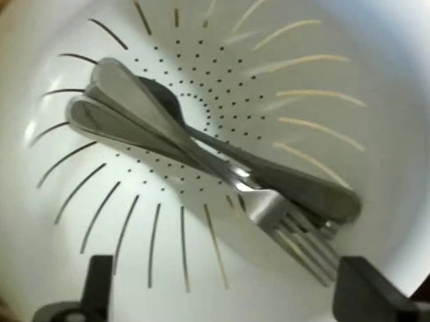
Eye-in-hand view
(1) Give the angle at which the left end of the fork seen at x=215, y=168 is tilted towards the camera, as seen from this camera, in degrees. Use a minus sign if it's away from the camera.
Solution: 2
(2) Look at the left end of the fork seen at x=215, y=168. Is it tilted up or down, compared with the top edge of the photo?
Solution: up
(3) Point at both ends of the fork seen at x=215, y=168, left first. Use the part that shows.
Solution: x=92, y=70 and x=344, y=270
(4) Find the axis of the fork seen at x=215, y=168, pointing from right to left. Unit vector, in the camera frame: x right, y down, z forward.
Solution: x=-0.78, y=-0.63, z=-0.03
